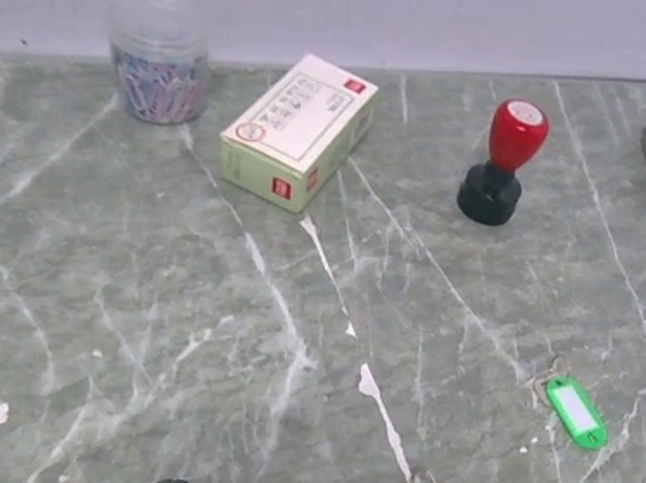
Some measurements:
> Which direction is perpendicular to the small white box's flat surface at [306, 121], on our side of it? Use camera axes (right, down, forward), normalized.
[0.15, -0.69, -0.70]
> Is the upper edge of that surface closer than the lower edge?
no
